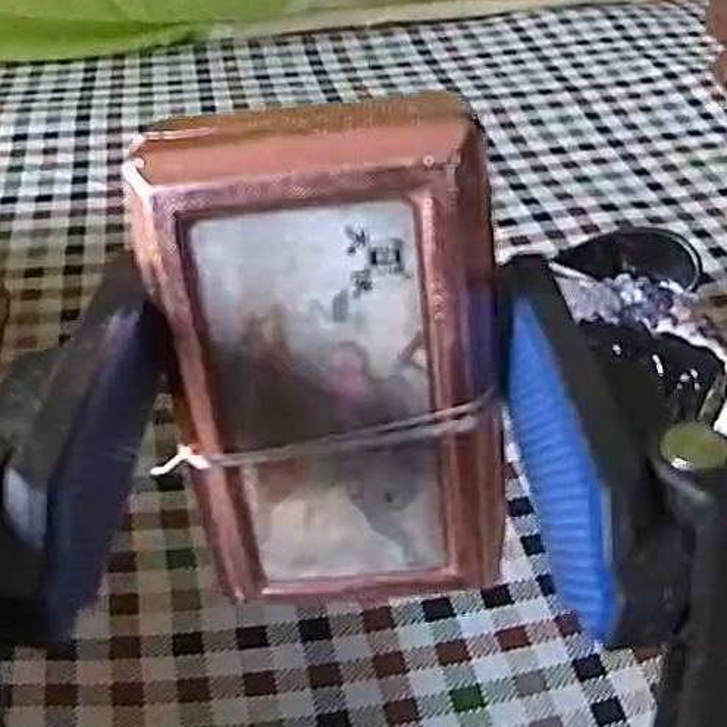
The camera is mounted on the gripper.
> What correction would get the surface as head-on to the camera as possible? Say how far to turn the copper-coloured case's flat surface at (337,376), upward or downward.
turn it up by 31°
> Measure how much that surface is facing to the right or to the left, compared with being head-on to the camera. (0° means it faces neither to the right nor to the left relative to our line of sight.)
right by 2°
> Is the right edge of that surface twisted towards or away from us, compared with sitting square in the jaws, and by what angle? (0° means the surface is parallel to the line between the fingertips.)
0°
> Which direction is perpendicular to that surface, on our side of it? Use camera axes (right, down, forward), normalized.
x=0.06, y=0.50, z=-0.87
